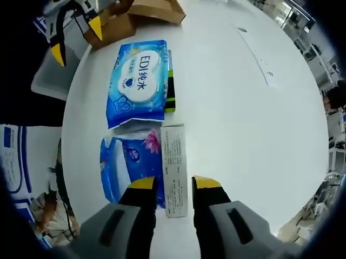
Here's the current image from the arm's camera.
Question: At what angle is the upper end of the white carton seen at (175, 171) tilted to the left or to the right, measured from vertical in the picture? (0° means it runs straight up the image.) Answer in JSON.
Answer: {"direction": "left", "degrees": 4}

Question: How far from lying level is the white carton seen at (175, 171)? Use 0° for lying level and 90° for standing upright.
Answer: 0°

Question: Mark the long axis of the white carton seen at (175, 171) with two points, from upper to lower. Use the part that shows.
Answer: (172, 125) and (177, 217)

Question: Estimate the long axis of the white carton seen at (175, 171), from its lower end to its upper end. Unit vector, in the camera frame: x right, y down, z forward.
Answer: [-0.06, -0.99, 0.16]

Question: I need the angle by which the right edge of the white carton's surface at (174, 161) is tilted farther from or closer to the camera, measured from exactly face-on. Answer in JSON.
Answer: {"direction": "none", "degrees": 0}

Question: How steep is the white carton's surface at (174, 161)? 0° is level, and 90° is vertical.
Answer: 3°

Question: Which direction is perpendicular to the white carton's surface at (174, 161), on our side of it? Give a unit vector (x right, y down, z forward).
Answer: [-0.01, -0.17, -0.99]

